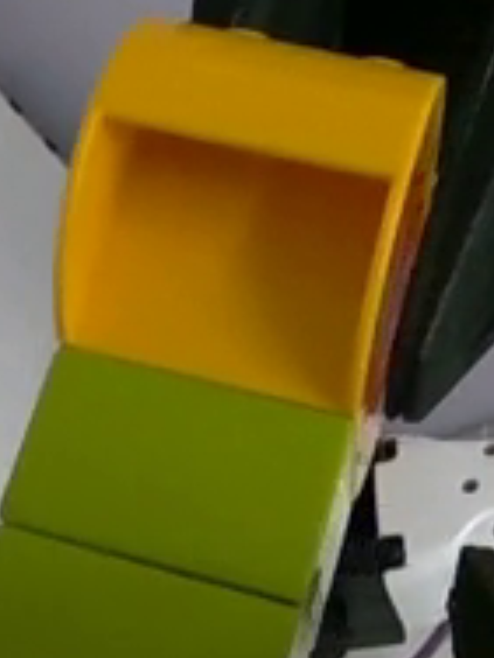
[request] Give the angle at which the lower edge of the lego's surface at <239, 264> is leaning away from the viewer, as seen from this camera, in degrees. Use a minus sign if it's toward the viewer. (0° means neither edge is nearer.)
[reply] 2
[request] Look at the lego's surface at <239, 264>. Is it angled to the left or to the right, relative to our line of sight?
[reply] Left
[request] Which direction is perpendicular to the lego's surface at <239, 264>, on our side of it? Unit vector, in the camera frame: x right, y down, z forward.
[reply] x=-0.23, y=0.08, z=-0.97
